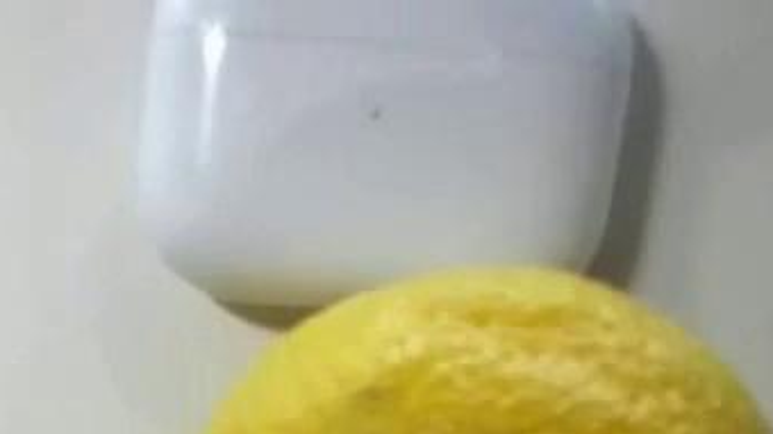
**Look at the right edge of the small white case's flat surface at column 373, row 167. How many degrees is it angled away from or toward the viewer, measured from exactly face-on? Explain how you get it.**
Normal (right, down, forward): (0.01, -0.13, -0.99)
Result: 0 degrees

